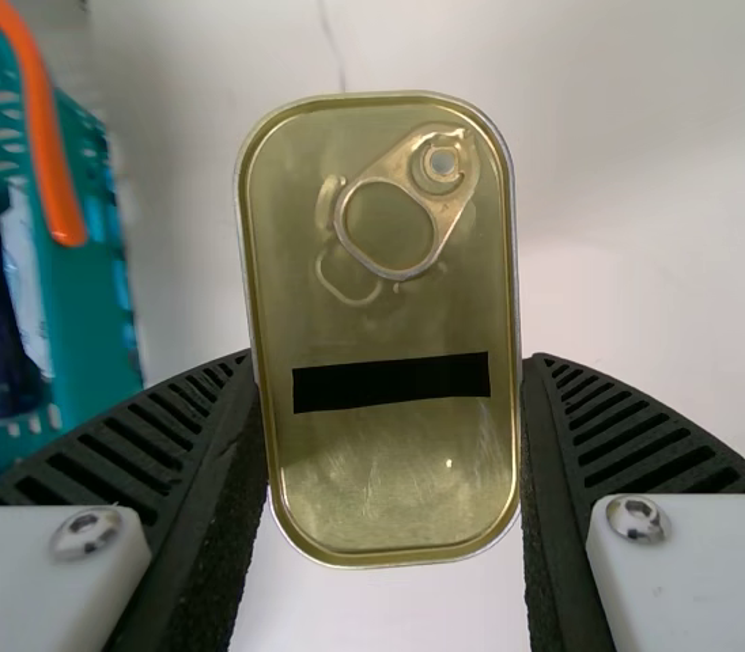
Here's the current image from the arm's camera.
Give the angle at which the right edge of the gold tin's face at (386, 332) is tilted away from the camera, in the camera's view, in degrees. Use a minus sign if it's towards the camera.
-2
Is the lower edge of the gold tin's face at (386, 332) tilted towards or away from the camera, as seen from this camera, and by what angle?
8° away from the camera
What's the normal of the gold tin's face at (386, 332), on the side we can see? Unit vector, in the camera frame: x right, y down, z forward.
x=-0.07, y=0.13, z=-0.99
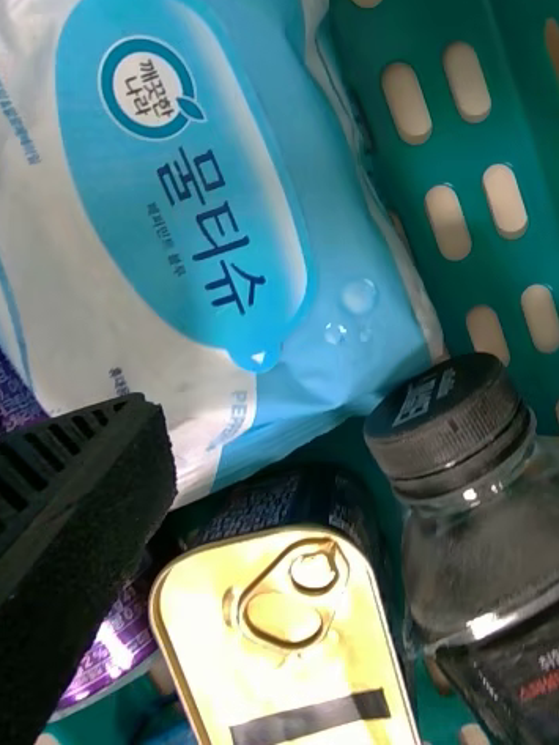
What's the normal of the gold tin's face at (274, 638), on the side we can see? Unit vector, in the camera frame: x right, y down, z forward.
x=-0.15, y=0.27, z=-0.95
